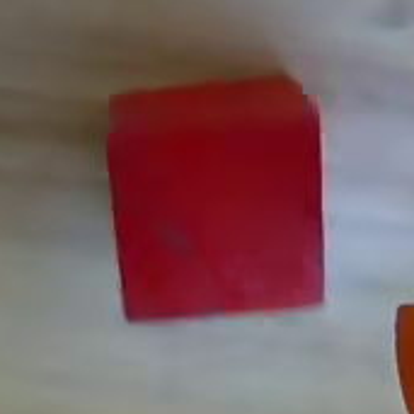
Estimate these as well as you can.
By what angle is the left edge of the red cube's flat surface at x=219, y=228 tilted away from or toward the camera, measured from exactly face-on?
Toward by 4 degrees.
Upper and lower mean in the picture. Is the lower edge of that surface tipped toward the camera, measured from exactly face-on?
No.
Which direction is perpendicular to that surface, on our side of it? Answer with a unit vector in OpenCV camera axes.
x=0.06, y=0.31, z=-0.95
